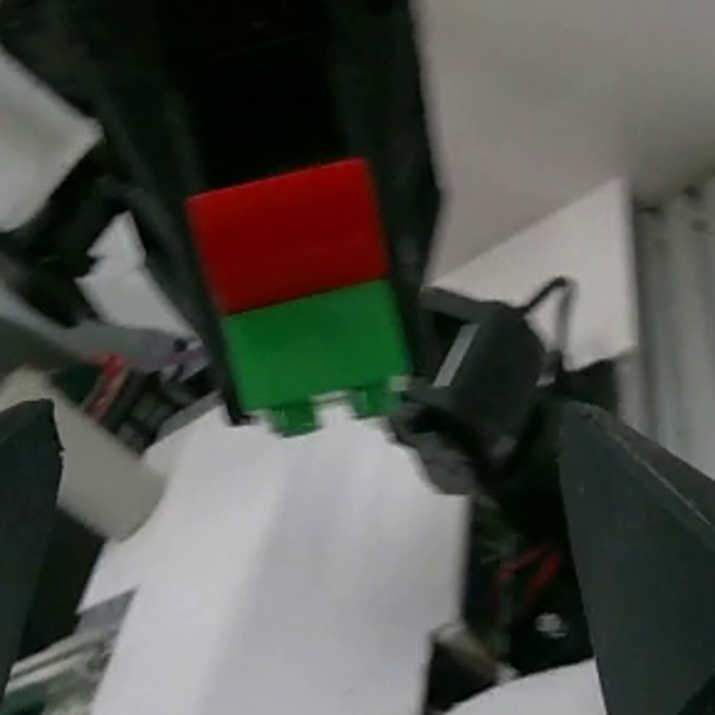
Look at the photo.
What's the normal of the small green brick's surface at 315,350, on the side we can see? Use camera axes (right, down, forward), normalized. [0.10, 0.15, -0.98]
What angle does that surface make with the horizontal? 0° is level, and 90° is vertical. 74 degrees
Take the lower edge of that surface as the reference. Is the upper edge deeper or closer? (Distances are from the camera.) closer
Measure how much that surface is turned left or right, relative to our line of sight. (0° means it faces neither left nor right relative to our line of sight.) right by 3 degrees
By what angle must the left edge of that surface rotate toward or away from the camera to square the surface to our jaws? turn it away from the camera by 5 degrees
